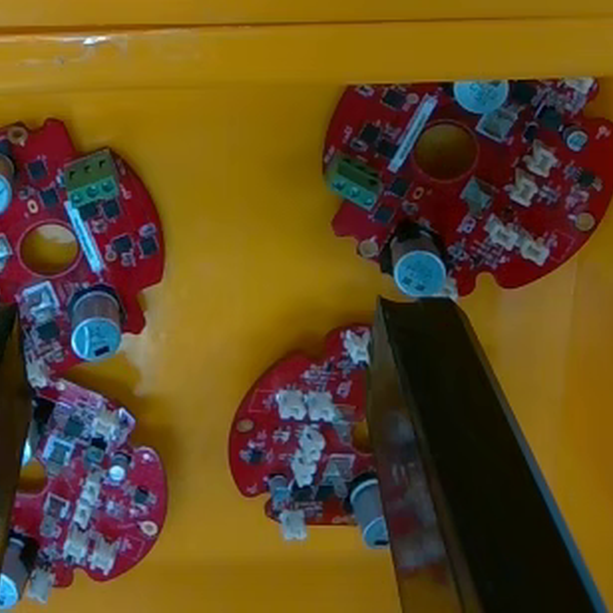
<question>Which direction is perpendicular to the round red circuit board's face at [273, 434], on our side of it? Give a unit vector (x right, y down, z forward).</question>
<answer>x=0.22, y=0.63, z=-0.74</answer>
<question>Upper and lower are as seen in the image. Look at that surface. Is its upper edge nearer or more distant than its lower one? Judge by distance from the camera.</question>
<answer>Nearer.</answer>
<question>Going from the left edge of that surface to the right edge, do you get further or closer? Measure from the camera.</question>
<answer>Further.</answer>
